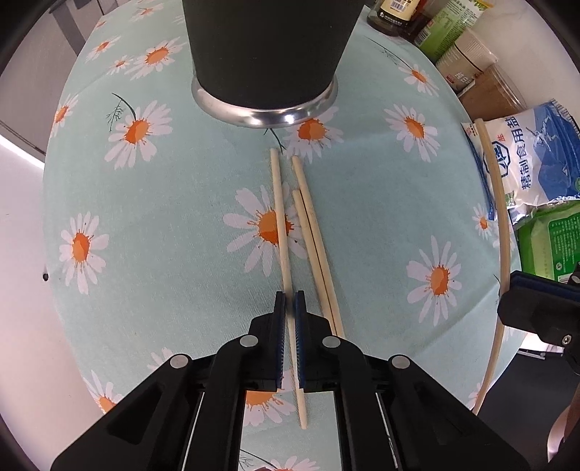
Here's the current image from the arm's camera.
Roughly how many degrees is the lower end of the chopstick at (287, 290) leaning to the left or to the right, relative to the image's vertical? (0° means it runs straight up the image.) 6 degrees right.
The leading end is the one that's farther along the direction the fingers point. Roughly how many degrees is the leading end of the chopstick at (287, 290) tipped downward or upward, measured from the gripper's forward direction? 69 degrees up.
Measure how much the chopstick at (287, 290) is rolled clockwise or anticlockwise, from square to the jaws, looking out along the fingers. 6 degrees anticlockwise.
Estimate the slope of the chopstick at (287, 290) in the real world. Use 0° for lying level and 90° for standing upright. 0 degrees.
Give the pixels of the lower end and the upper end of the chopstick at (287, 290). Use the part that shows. (303, 429) and (274, 148)
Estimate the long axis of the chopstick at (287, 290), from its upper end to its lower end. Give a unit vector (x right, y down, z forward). x=0.10, y=0.99, z=-0.12
